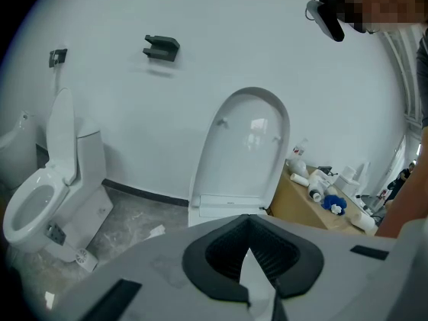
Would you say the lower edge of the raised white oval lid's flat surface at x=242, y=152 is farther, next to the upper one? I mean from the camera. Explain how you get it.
Normal (right, down, forward): x=0.10, y=0.34, z=-0.94
Result: Yes
